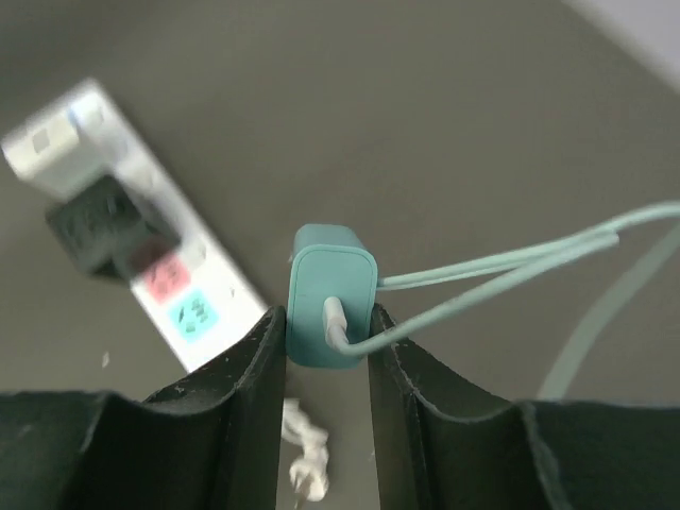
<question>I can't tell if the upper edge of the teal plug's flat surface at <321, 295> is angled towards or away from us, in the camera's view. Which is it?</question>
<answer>Towards us.</answer>
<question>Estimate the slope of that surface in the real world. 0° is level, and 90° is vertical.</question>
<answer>30 degrees.</answer>
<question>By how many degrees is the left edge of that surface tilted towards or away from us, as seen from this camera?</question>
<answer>1 degree towards us.</answer>
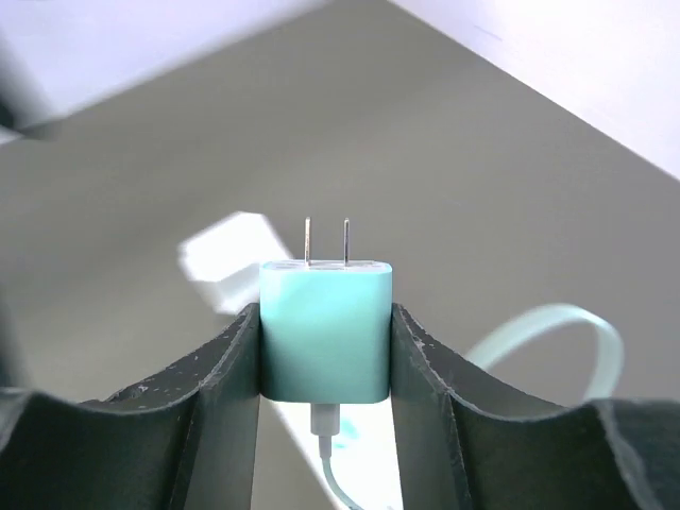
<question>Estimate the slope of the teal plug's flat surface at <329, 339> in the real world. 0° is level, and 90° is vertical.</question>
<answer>35 degrees.</answer>
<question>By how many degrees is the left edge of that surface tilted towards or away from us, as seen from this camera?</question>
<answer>0 degrees.</answer>
